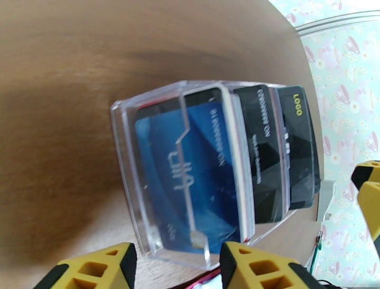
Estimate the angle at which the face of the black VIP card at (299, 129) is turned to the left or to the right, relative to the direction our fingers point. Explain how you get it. Normal (right, down, forward): [-0.12, 0.04, -0.99]
Fingers: [-0.04, -0.44, 0.90]
Result: left by 10 degrees
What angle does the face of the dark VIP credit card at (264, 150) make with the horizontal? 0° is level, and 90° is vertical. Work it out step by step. Normal (right, down, forward): [-0.07, 0.11, -0.99]
Up: [0.65, -0.06, -0.76]
Result: 46 degrees
